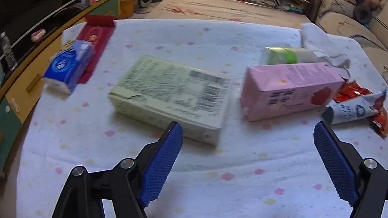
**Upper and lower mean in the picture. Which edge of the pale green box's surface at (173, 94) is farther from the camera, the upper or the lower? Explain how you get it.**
Normal (right, down, forward): [0.00, -0.62, -0.78]
Result: Upper.

